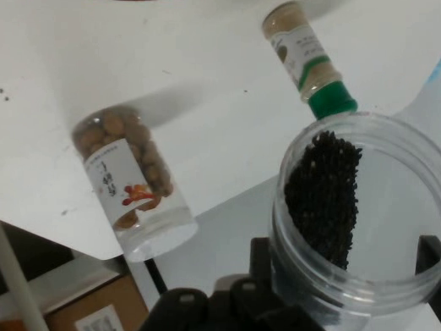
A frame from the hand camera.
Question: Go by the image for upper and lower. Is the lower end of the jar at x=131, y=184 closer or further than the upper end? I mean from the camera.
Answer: Closer.

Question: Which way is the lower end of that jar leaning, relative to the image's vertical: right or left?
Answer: Right.

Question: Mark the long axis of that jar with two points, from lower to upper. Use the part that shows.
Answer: x=162, y=253 and x=99, y=111

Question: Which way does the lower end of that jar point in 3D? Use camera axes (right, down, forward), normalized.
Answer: [0.41, 0.85, -0.31]

